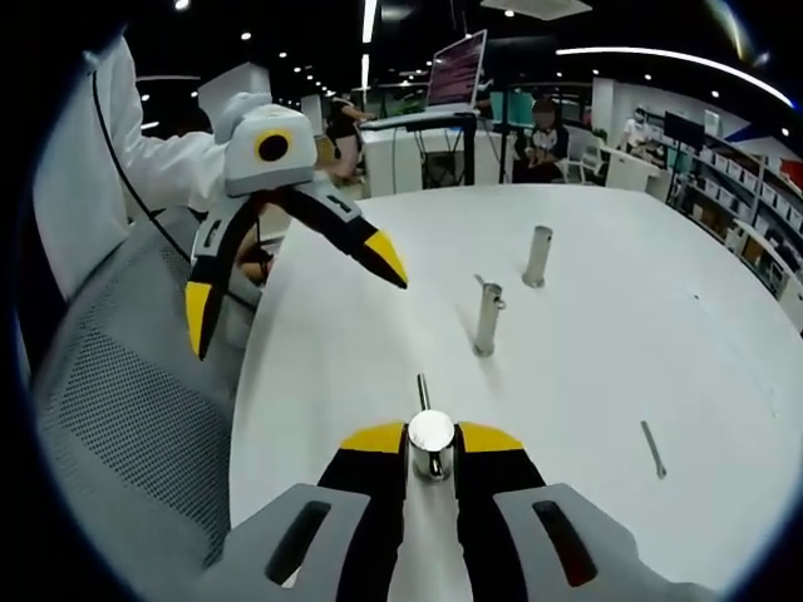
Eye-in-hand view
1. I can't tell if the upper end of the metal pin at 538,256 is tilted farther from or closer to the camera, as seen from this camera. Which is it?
Closer to the camera.
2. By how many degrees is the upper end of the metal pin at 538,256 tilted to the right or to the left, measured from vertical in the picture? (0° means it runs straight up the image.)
11 deg to the right.
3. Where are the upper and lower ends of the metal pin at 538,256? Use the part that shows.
543,226 and 531,287
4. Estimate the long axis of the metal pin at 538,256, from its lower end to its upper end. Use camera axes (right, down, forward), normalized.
x=-0.10, y=-0.77, z=-0.63
